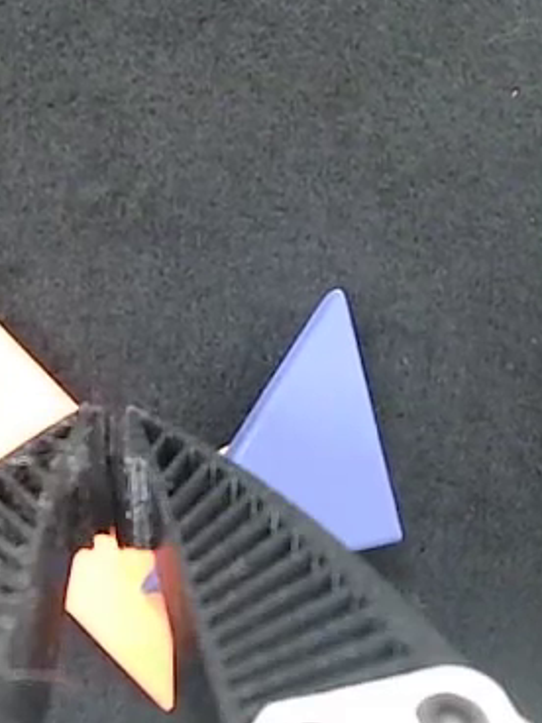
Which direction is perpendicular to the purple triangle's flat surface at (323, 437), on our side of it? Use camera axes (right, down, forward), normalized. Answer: [0.31, -0.20, -0.93]
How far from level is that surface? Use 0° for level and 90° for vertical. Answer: 1 degree
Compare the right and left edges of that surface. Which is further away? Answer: the right edge
